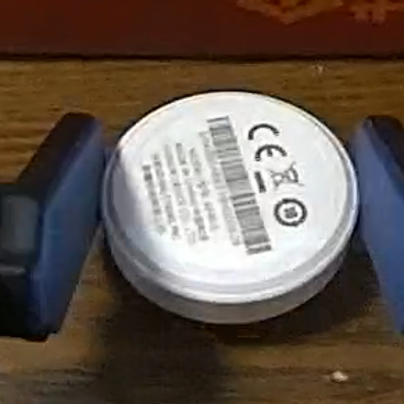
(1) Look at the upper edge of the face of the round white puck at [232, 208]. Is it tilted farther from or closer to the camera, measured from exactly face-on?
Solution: farther from the camera
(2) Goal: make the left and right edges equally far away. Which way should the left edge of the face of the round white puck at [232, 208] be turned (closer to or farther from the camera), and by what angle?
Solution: turn it farther from the camera by 1°
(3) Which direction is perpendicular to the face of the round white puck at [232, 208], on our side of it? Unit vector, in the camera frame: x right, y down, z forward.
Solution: (0.00, -0.56, -0.83)
